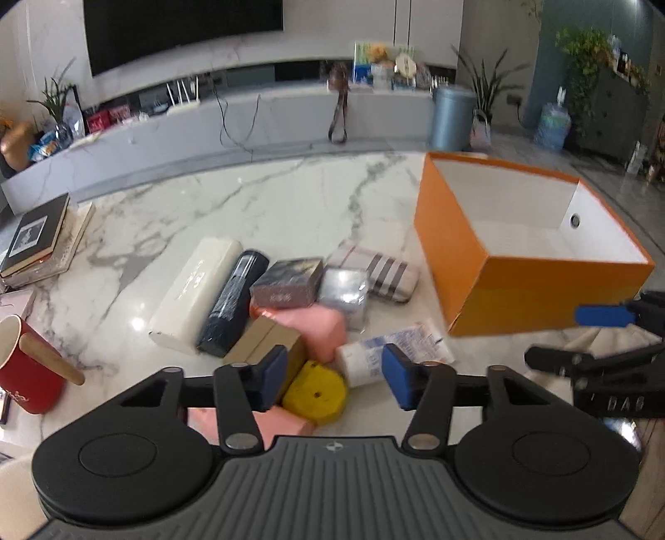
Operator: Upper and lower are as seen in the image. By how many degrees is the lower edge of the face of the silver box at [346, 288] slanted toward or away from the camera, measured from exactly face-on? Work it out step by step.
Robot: Normal (right, down, forward): (-0.01, -0.72, -0.70)
Result: toward the camera by 42 degrees
